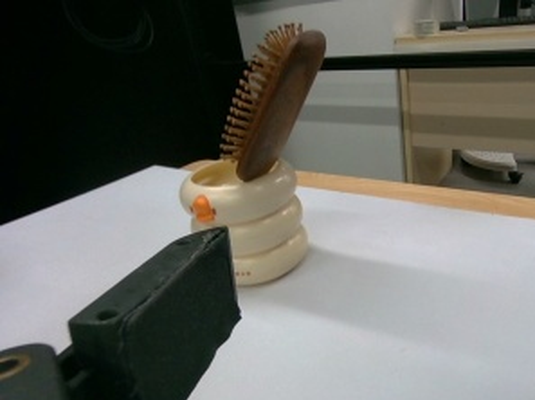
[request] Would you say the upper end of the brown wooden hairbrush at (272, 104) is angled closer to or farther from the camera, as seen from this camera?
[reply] Closer
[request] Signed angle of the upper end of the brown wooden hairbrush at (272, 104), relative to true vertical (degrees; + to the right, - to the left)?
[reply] 32
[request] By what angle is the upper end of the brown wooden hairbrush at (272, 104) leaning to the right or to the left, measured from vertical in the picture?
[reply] 23 deg right
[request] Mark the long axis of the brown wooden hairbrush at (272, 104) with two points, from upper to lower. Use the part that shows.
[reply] (306, 24) and (241, 179)
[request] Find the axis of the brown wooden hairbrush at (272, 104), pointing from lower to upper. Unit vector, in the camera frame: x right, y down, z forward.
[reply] (0.35, -0.79, -0.50)
